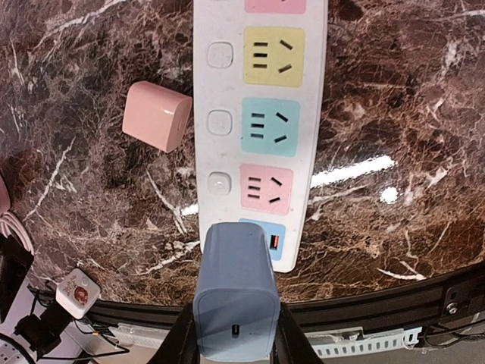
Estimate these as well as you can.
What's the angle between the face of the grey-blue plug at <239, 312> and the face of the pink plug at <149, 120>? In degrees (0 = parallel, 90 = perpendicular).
18°

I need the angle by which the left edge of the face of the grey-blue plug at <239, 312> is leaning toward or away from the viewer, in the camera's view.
toward by 1°

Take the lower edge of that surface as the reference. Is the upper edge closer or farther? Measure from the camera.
closer

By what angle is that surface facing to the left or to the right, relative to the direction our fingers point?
0°

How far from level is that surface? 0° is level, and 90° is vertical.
18°

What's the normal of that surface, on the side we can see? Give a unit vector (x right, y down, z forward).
(0.02, 0.26, -0.96)

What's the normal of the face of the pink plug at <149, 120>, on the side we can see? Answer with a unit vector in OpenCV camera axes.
(-0.25, 0.42, -0.87)

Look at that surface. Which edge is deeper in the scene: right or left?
left

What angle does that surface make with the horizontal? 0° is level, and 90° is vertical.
0°

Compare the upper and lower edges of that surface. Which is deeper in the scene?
lower

